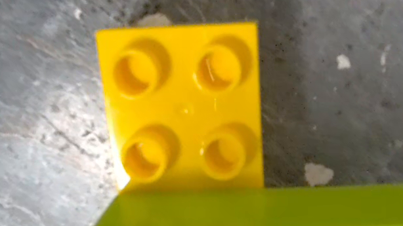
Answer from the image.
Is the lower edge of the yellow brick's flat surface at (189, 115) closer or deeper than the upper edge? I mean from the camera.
deeper

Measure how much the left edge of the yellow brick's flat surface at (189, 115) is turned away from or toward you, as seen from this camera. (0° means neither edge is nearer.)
away from me by 8°

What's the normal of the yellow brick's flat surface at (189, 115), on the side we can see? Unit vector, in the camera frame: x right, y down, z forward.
[-0.11, 0.18, -0.98]

